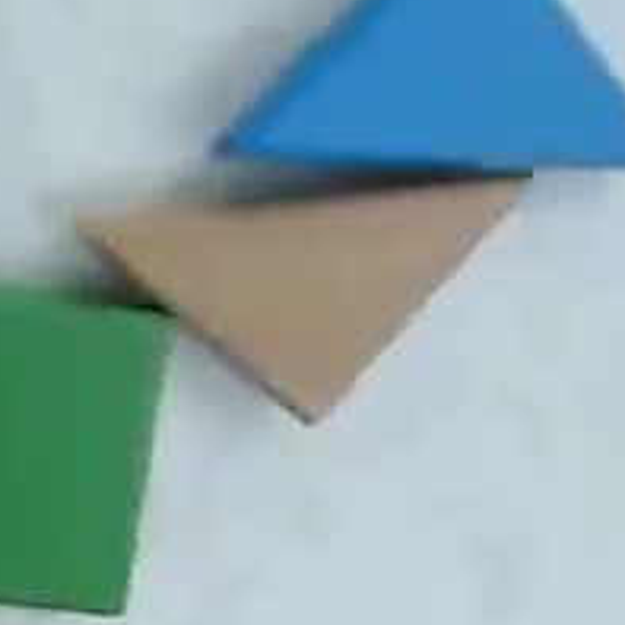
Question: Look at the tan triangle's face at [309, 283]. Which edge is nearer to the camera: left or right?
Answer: The left edge

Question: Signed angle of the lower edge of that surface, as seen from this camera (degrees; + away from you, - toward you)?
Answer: 8

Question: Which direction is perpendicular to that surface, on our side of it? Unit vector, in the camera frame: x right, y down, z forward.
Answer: x=0.21, y=0.15, z=-0.97

